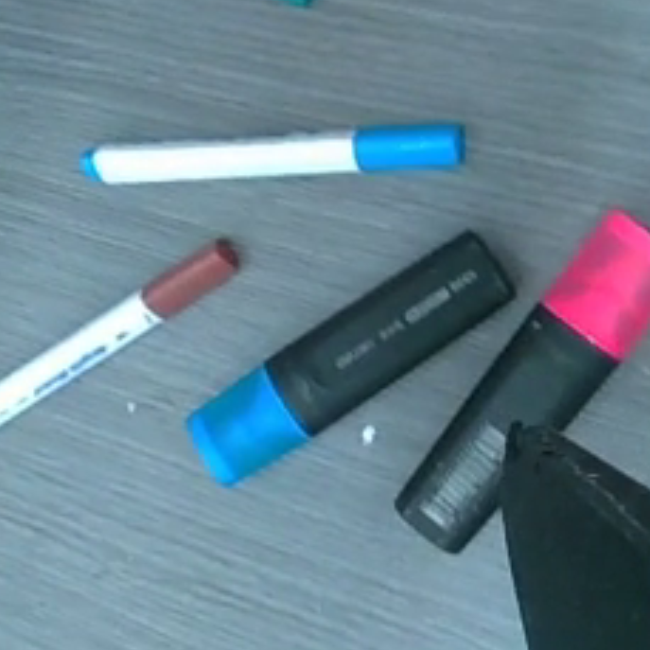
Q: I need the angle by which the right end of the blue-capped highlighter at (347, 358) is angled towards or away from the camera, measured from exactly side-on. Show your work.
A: Ends: right (491, 254); left (204, 461)
Axis, left to right (right, down, forward): [0.79, -0.58, -0.19]
Result: 11° towards the camera
